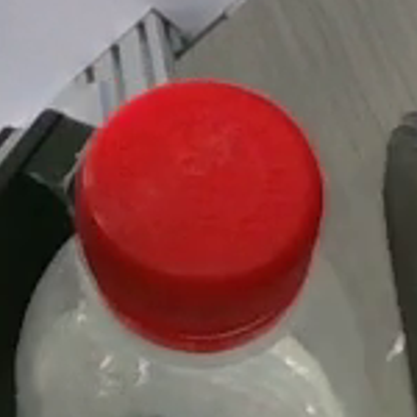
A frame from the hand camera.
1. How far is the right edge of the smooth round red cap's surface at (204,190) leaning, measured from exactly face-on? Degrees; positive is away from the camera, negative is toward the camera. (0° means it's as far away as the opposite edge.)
-2
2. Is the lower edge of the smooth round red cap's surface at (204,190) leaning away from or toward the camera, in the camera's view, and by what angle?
26 degrees toward.
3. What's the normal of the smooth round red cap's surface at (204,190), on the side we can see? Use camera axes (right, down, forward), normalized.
(-0.02, -0.42, -0.91)
